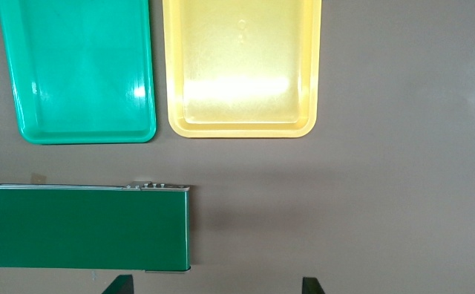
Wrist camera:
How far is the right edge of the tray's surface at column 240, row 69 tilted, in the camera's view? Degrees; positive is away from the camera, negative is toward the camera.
0
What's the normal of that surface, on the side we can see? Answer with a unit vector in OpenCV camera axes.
(-0.02, 0.09, -1.00)
